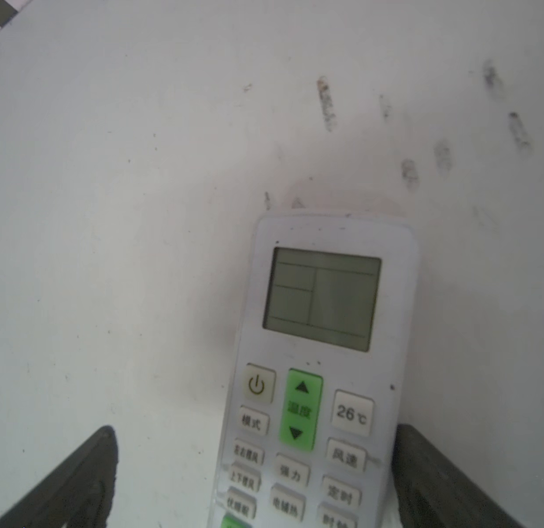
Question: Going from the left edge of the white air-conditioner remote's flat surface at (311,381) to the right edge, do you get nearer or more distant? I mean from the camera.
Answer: nearer

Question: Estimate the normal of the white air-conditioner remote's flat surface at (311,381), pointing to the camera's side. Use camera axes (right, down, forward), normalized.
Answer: (-0.33, -0.11, -0.94)

